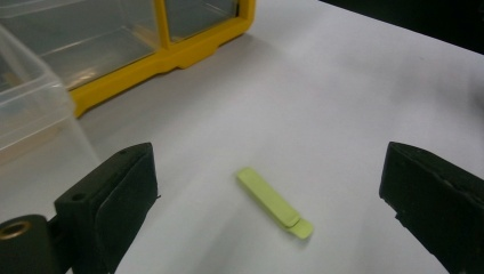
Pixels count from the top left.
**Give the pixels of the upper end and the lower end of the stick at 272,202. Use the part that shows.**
240,169 and 307,238

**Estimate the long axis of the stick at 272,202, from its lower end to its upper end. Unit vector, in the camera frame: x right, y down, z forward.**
(-0.63, -0.58, 0.52)

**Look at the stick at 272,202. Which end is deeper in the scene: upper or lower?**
upper

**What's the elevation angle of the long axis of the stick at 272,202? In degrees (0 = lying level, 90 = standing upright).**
4°

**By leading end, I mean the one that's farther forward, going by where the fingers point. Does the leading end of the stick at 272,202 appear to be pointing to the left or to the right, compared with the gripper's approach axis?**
left

